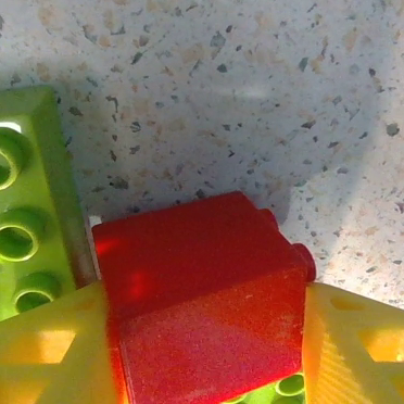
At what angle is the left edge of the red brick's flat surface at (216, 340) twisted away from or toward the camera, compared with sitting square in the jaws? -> Toward by 18°.
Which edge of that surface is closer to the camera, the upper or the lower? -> Upper.
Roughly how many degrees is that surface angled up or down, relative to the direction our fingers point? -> Up by 7°.
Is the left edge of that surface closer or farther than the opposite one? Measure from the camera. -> Closer.
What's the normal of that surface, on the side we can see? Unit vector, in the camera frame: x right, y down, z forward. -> (0.29, 0.43, -0.86)
